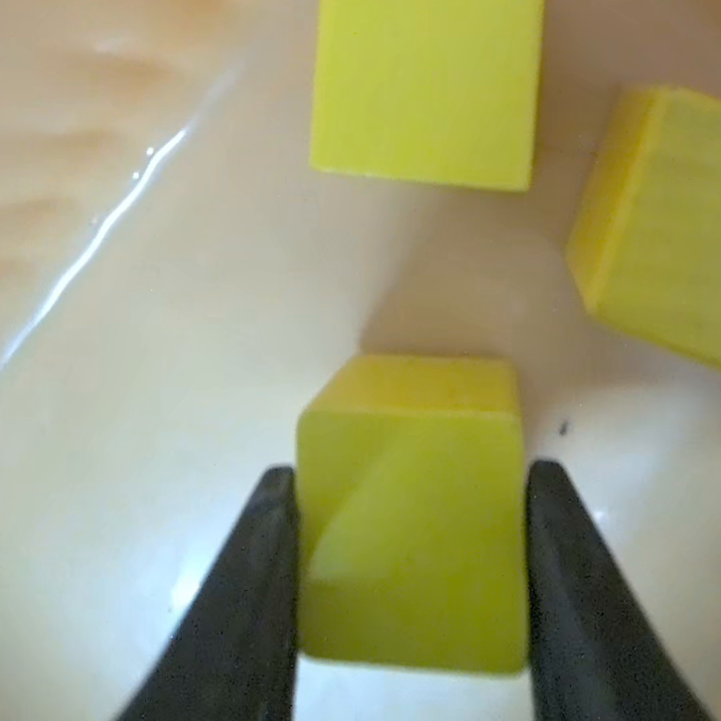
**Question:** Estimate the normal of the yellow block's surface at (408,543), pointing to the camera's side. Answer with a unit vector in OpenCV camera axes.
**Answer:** x=-0.17, y=0.22, z=-0.96

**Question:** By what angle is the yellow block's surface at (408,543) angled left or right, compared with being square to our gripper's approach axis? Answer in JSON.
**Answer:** {"direction": "left", "degrees": 6}

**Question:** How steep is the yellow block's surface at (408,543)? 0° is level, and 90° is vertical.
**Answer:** 9°

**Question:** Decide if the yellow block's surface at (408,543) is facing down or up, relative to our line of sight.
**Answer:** down

